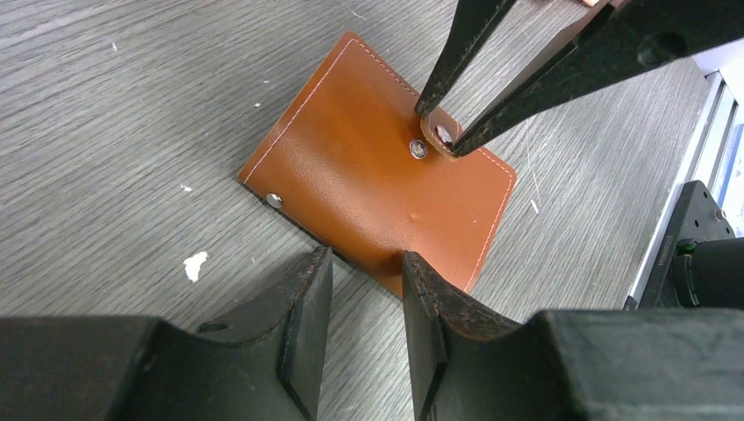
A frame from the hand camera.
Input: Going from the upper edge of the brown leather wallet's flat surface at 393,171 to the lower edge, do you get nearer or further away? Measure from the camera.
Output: Nearer.
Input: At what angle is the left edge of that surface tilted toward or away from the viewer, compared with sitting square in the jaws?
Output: 25 degrees toward the viewer.
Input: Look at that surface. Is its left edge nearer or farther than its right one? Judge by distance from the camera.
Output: Nearer.
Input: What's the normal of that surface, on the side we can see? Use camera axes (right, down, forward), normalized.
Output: x=0.42, y=-0.12, z=-0.90
